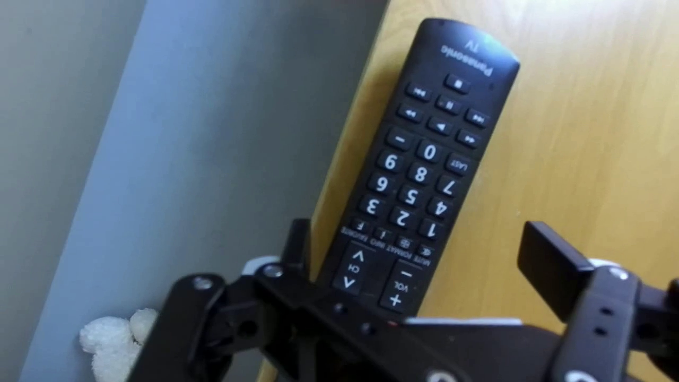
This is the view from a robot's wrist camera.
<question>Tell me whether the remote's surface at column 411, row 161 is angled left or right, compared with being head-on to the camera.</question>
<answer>right</answer>
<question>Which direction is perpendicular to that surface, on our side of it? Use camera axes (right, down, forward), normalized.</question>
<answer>(0.09, 0.06, -0.99)</answer>
